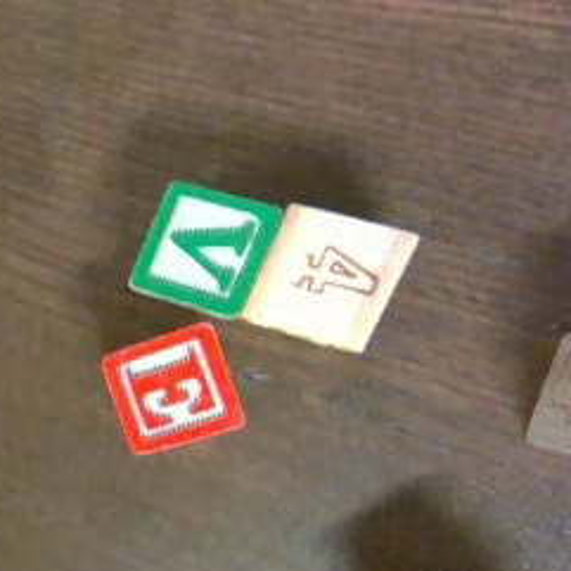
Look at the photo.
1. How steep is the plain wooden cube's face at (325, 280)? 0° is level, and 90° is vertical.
3 degrees.
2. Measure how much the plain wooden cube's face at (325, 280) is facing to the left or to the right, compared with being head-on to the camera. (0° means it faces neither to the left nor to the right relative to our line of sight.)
Right by 8 degrees.
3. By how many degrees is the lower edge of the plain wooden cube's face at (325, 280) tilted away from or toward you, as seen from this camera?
0 degrees.
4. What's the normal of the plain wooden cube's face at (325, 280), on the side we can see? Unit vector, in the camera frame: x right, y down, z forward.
(0.11, 0.01, -0.99)
